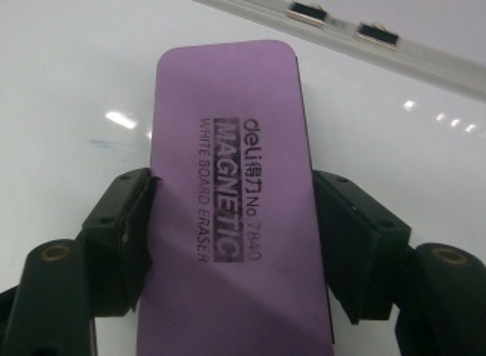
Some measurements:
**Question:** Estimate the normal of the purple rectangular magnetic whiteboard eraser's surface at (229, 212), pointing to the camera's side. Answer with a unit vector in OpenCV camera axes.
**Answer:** x=0.01, y=-0.33, z=-0.94

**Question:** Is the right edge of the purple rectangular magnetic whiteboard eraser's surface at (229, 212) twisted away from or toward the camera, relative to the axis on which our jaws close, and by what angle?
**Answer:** 7 degrees toward the camera

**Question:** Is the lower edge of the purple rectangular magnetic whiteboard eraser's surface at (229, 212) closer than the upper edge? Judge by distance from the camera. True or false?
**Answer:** true

